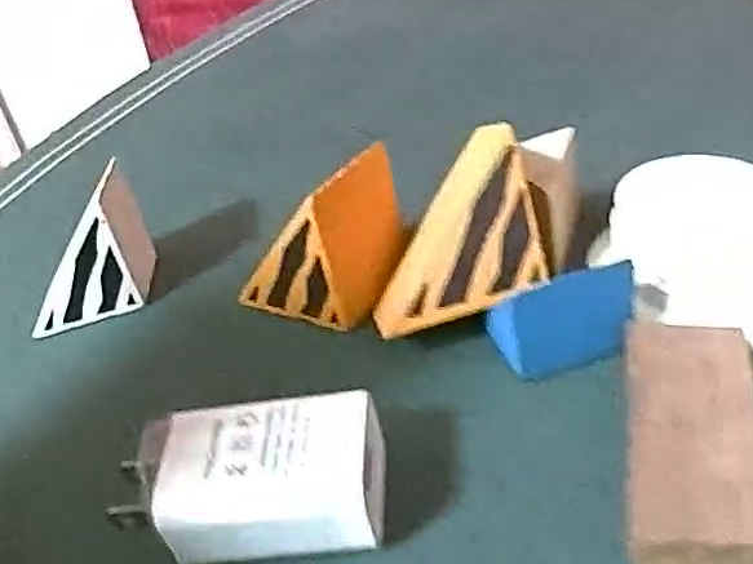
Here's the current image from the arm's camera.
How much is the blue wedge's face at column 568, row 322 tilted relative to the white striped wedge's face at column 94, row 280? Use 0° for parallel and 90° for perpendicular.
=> 10°
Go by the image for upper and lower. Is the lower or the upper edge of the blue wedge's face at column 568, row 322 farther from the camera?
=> lower
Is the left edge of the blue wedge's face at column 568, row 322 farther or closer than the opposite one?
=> closer
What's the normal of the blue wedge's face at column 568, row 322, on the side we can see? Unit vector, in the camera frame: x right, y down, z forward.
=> x=0.19, y=0.46, z=-0.87
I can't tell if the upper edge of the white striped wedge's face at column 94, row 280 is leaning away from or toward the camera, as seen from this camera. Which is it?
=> toward
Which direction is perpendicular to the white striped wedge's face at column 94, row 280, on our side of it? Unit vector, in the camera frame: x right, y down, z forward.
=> x=0.06, y=0.56, z=-0.82
